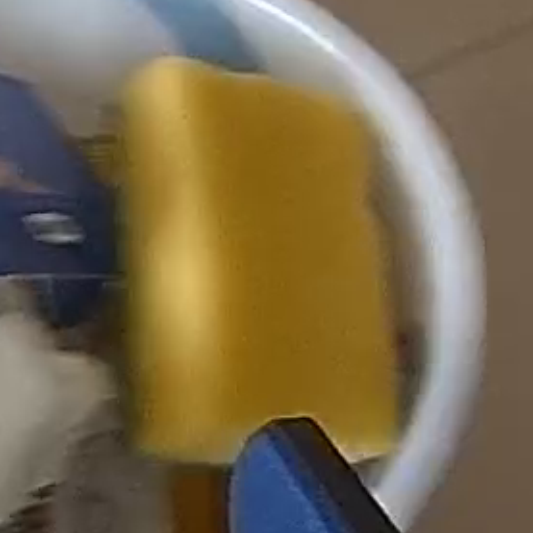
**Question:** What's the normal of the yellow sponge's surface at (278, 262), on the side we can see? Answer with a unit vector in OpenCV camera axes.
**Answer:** (0.61, -0.29, -0.73)

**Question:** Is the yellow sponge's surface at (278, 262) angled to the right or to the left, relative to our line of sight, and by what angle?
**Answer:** 40° right

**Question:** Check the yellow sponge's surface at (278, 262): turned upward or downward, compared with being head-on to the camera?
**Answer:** up

